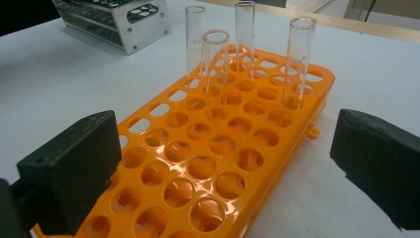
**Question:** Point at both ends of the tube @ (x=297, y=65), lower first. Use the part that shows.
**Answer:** (x=291, y=109) and (x=302, y=17)

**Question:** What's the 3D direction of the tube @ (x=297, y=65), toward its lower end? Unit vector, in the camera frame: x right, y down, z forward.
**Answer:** (0.20, 0.63, 0.75)

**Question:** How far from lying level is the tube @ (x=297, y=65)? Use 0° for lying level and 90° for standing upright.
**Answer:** 82 degrees

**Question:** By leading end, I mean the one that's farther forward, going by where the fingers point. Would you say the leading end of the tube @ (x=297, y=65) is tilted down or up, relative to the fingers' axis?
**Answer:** down

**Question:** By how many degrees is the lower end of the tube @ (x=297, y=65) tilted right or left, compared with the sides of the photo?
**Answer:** 7 degrees left

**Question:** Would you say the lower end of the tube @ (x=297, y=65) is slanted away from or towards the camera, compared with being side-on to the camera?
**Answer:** away

